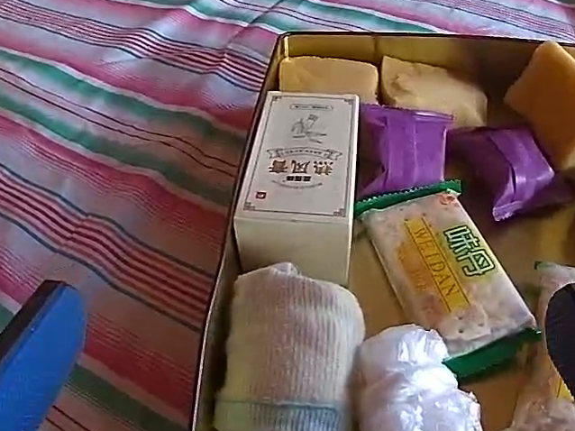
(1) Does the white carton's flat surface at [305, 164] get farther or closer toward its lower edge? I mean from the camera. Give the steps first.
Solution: Normal (right, down, forward): [-0.06, -0.67, -0.74]
Result: closer
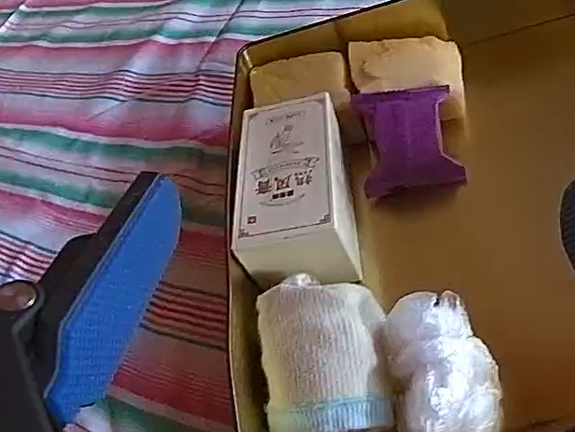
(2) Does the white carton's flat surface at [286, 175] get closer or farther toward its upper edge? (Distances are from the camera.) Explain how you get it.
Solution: Normal (right, down, forward): [-0.33, -0.58, -0.74]
Result: farther
